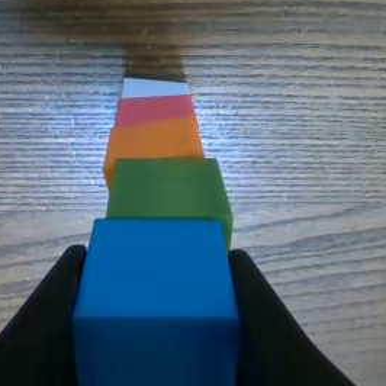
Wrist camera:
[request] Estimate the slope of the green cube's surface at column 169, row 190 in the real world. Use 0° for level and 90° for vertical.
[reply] 83 deg.
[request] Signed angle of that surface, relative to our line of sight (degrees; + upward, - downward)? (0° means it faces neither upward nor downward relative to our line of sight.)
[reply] 53
